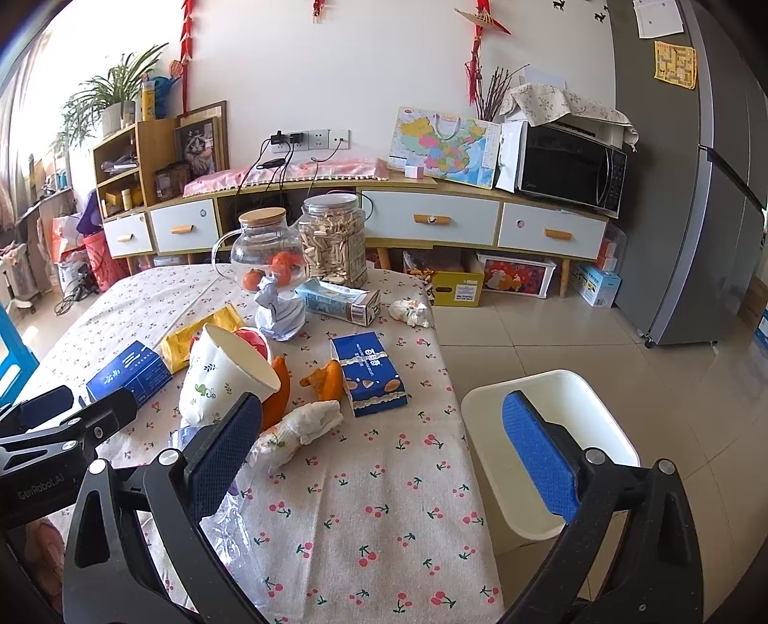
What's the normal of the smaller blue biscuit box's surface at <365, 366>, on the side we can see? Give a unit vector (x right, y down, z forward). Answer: [0.06, -0.83, -0.55]
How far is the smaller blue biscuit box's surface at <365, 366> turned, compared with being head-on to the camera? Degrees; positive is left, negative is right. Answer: -2
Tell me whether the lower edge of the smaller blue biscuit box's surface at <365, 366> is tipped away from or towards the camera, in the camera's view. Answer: Towards the camera
